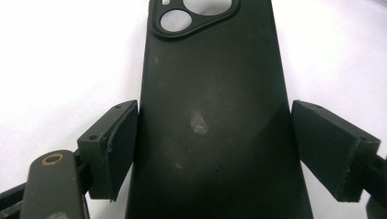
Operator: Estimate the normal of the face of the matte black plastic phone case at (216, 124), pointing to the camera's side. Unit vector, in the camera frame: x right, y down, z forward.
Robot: [-0.06, -0.33, -0.94]
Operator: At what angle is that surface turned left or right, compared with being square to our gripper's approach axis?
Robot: 4 degrees left
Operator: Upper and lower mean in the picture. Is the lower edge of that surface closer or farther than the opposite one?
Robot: Closer
